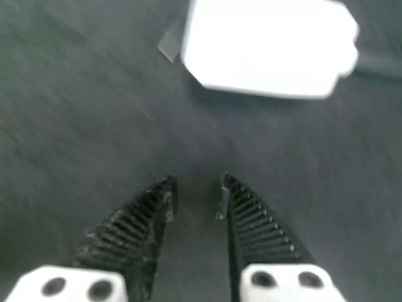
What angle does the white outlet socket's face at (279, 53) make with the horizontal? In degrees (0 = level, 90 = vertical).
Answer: 2°
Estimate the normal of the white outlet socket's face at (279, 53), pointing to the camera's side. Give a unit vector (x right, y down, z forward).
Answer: (0.01, 0.40, -0.92)
